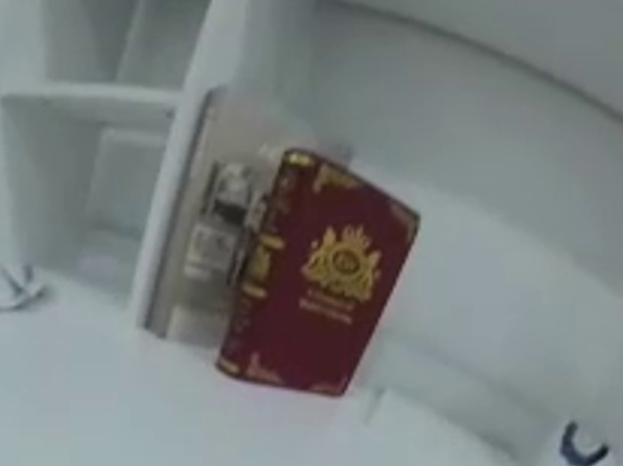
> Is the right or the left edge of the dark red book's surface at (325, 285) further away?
Right.
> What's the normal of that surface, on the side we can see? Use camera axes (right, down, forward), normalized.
(0.56, 0.14, -0.82)
